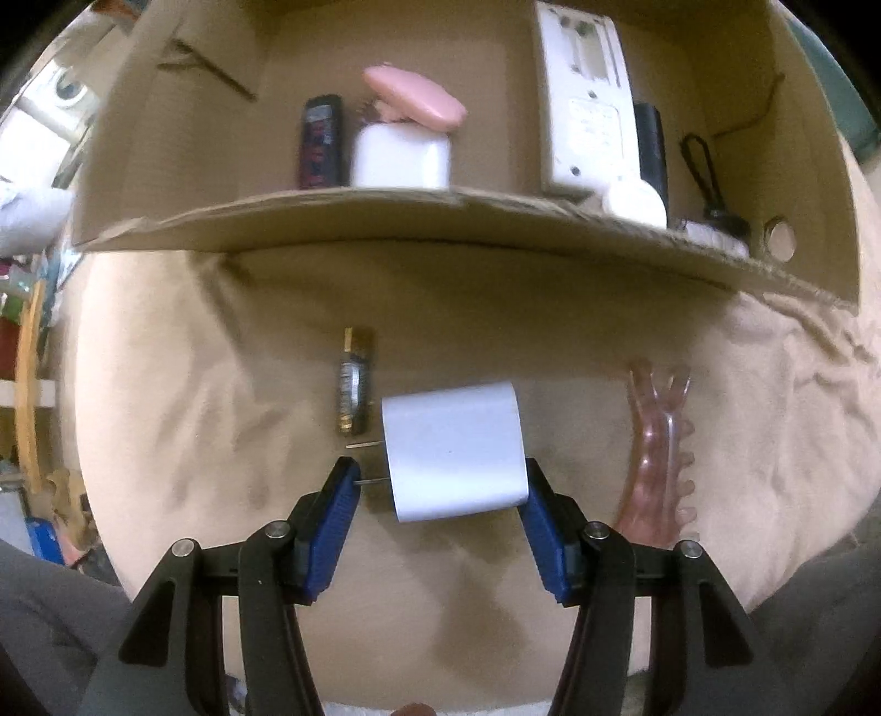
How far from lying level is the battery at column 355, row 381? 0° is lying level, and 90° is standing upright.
0 deg.
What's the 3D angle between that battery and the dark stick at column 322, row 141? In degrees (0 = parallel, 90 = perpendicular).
11 deg.
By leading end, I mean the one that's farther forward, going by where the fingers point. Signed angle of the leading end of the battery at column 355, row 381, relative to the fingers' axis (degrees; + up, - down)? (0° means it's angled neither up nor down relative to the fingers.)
70
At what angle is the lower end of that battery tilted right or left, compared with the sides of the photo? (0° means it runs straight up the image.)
Left by 4 deg.
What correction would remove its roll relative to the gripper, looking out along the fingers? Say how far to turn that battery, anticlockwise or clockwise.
Turn it anticlockwise by 3 deg.
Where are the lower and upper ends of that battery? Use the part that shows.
column 351, row 436 and column 360, row 327
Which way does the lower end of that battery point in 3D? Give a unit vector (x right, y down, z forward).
x=-0.06, y=0.99, z=-0.13
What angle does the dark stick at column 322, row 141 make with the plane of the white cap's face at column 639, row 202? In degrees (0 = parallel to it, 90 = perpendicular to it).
8 deg.
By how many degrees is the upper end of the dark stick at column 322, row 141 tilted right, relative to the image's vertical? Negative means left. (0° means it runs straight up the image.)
5
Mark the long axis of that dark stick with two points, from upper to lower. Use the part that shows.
column 327, row 94 and column 318, row 189
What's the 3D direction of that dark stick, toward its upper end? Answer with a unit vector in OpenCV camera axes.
x=-0.07, y=-1.00, z=-0.02
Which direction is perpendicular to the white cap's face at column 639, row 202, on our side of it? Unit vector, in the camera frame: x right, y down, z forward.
x=-0.02, y=0.16, z=-0.99
